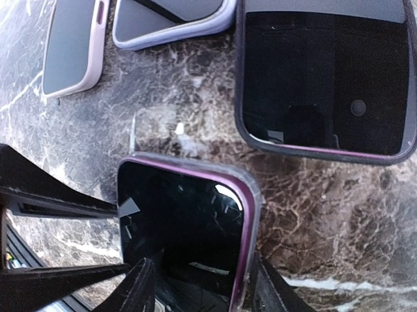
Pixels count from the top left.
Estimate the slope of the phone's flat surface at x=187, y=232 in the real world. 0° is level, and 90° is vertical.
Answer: 4°.
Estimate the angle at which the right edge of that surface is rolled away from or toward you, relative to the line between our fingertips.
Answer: Toward by 28°.
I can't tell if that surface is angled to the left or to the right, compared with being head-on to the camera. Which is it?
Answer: Left.
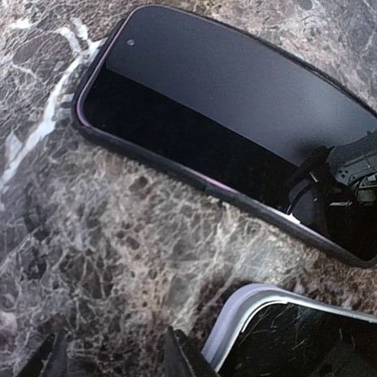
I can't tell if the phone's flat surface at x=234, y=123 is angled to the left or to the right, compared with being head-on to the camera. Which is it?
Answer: Right.
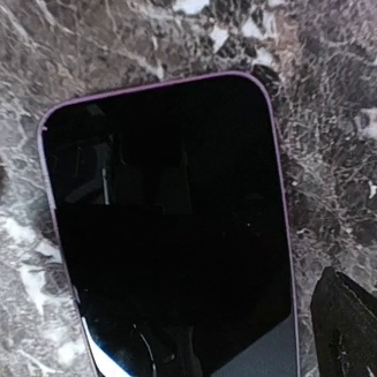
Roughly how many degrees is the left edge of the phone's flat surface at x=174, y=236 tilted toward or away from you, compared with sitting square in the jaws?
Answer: 0°.
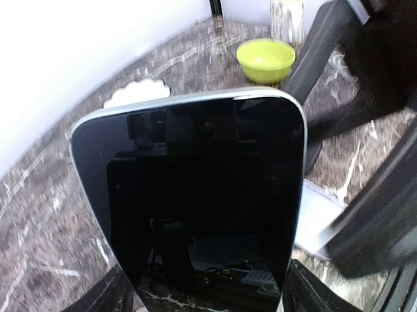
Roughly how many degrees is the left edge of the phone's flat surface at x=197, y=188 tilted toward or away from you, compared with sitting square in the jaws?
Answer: 0°.
